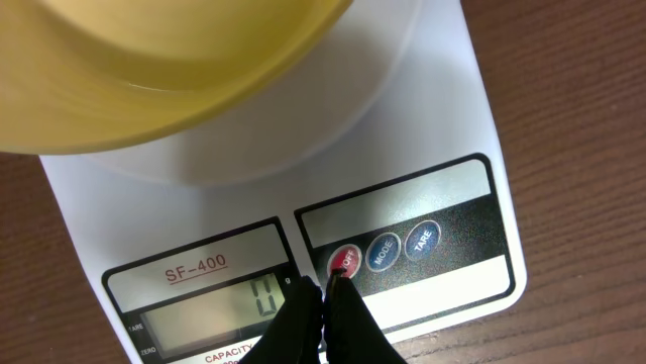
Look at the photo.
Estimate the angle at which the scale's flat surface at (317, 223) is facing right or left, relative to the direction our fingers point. right by 1°
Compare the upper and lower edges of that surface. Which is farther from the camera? the lower edge
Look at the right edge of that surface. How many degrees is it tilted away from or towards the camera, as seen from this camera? 0°
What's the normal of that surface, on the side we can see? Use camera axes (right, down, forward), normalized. [0.01, 0.18, -0.98]
